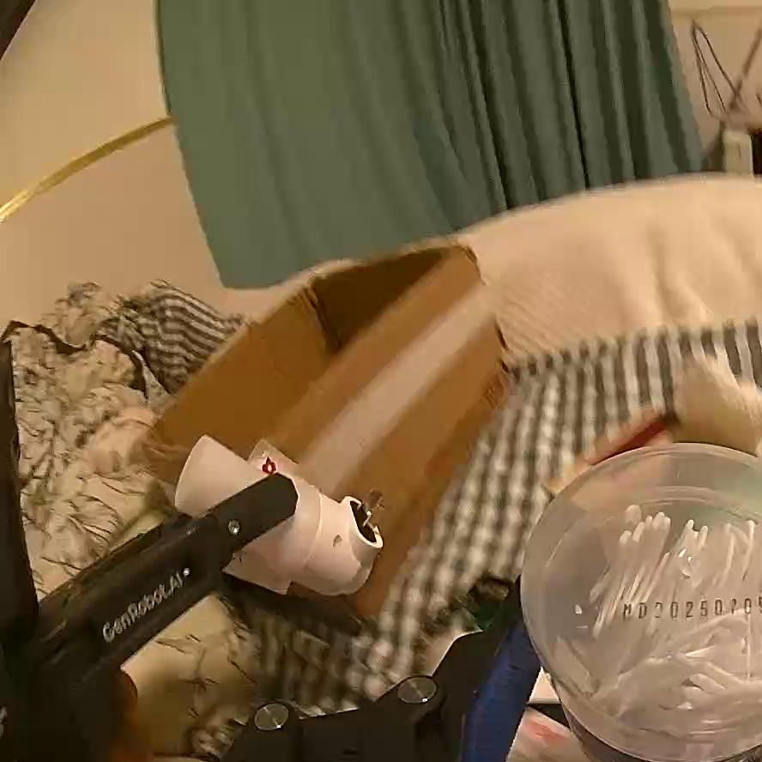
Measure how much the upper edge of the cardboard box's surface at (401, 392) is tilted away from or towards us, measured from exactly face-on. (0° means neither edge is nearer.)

Away by 6°

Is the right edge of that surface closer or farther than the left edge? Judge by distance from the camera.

Farther

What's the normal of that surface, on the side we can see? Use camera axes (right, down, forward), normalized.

(0.73, -0.08, -0.68)

